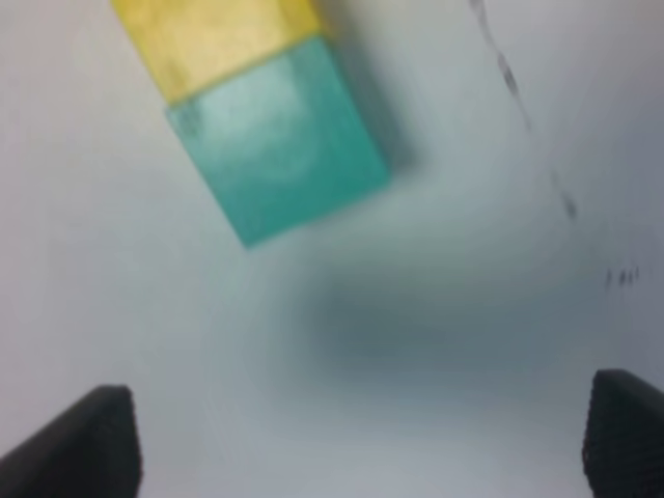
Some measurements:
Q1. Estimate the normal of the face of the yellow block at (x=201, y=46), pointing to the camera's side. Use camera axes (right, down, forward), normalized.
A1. (-0.06, 0.27, -0.96)

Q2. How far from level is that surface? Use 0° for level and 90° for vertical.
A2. 0 degrees

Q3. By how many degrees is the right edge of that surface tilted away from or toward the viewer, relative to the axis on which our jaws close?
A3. 5 degrees toward the viewer

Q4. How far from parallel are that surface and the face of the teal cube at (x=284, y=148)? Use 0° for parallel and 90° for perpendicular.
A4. 3 degrees

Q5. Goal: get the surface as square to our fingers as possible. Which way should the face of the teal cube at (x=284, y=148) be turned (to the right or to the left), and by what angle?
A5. Turn it 3 degrees to the right

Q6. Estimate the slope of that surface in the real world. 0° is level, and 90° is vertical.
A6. 3 degrees

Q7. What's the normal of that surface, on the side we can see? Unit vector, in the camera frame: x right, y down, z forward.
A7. (-0.02, 0.25, -0.97)

